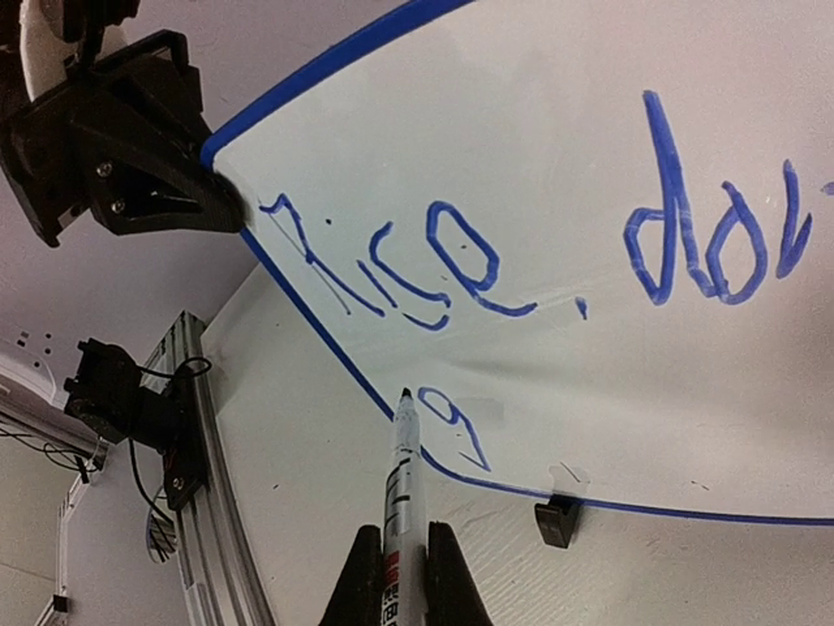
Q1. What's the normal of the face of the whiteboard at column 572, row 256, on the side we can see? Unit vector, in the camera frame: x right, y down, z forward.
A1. x=-0.44, y=0.69, z=-0.57

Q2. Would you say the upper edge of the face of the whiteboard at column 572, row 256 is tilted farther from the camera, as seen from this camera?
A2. nope

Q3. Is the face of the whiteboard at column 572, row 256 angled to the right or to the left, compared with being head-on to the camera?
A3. to the left

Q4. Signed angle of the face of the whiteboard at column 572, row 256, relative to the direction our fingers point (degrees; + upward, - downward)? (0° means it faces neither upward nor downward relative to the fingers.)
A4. -25

